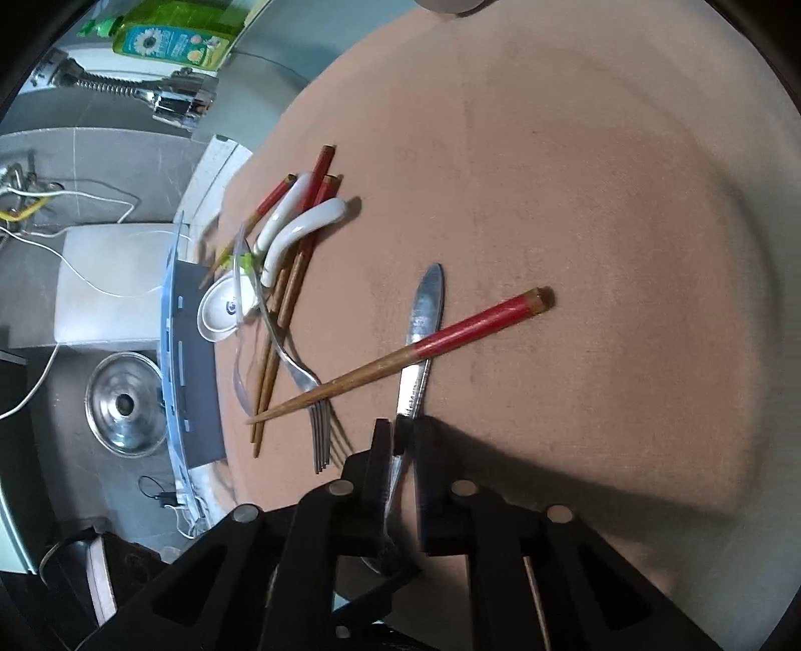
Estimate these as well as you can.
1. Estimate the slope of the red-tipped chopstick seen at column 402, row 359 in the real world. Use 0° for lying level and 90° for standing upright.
3°.
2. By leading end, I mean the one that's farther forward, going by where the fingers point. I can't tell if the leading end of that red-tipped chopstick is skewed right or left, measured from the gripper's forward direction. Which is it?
Left.
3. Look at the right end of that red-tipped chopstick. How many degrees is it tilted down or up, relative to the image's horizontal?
Up by 23°.
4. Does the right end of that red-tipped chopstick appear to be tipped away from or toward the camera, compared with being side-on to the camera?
Toward.
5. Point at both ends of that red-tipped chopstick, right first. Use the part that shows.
column 554, row 294 and column 249, row 422
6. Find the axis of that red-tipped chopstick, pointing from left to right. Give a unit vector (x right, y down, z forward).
[0.73, -0.37, -0.57]
